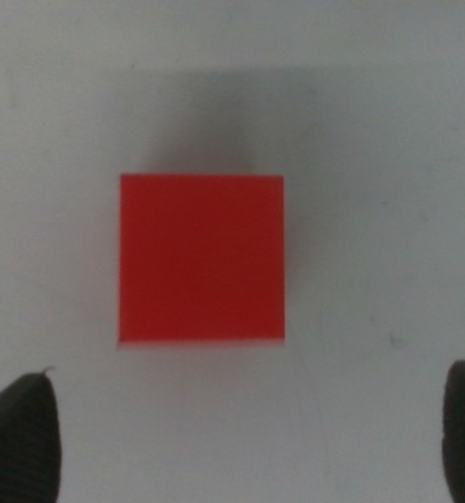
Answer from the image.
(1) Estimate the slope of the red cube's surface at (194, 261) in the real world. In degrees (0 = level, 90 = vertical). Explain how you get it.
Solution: Normal (right, down, forward): x=0.14, y=-0.04, z=-0.99
Up: x=0.12, y=-0.06, z=-0.99
Result: 1°
